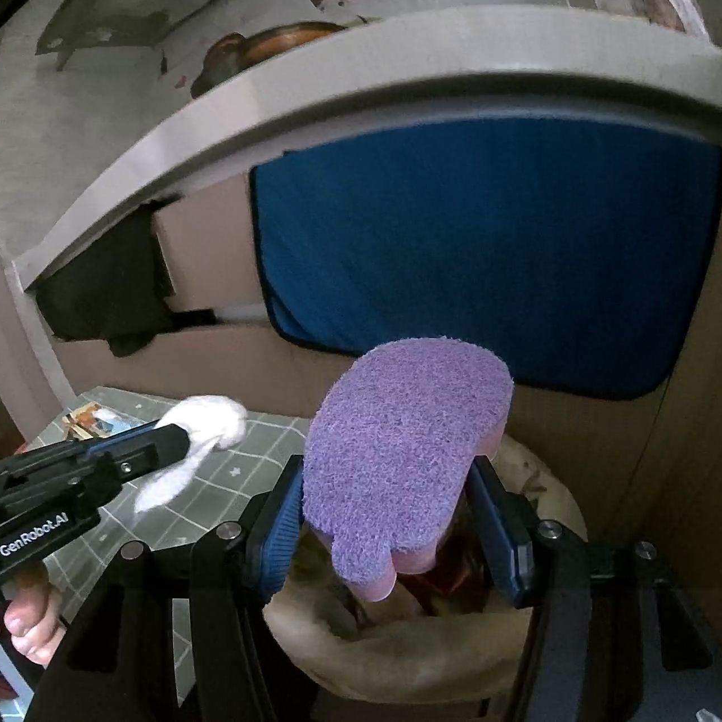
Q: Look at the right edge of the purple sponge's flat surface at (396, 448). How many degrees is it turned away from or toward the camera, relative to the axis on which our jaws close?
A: Toward the camera by 5°.
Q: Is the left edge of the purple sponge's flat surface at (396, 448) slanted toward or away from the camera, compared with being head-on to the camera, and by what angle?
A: Away from the camera by 5°.
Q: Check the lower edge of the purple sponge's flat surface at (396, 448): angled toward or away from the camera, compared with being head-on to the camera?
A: Toward the camera.
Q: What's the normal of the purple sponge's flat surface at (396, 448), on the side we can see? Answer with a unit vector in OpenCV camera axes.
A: x=-0.14, y=-0.76, z=-0.63
